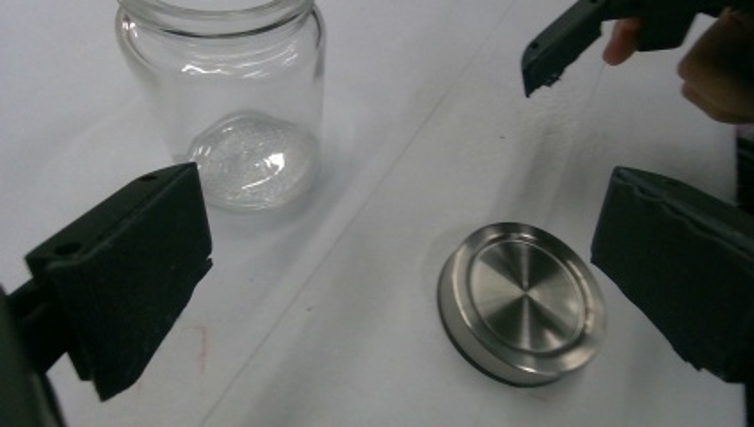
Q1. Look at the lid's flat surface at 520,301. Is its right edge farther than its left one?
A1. Yes

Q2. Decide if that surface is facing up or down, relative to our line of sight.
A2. Up

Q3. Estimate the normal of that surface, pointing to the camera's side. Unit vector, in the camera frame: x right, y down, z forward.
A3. (0.17, -0.53, -0.83)

